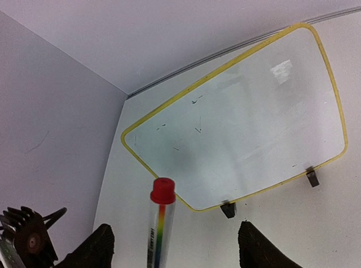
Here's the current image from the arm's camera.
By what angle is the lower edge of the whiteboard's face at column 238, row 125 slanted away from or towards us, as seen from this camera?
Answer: 34 degrees away.
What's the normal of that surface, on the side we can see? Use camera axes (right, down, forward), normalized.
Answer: (-0.16, 0.59, -0.79)
